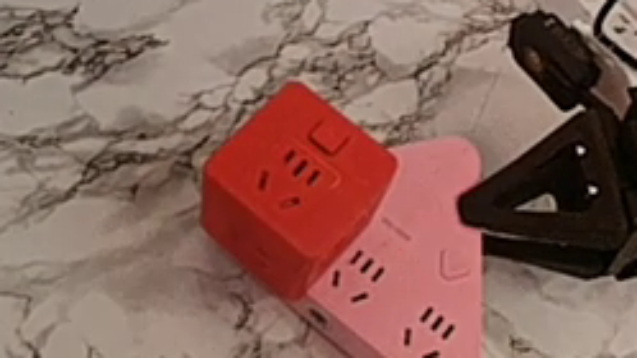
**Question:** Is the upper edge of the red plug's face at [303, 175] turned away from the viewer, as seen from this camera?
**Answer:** yes

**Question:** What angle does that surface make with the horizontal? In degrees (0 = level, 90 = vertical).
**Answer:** 21°

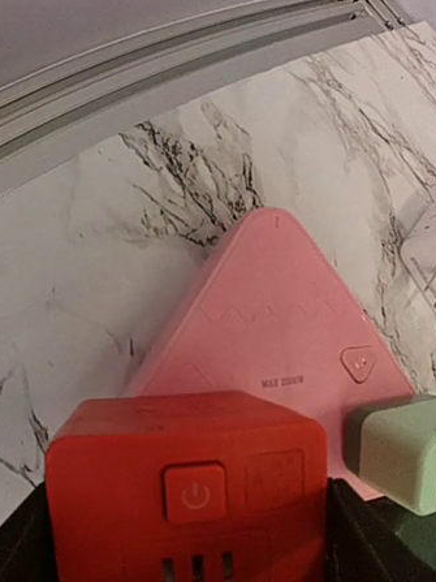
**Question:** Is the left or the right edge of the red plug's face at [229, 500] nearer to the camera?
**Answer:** left

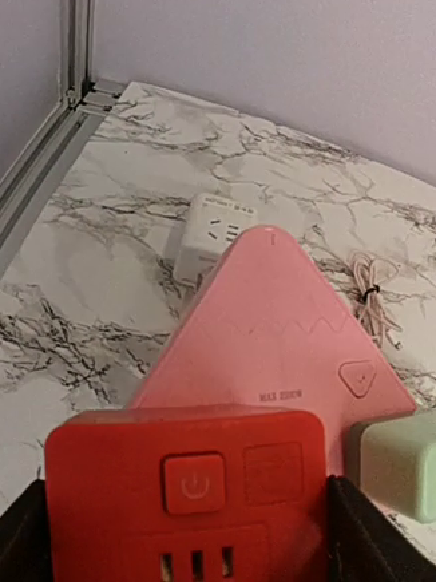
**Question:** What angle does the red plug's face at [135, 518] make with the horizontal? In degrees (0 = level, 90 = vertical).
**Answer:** 17°

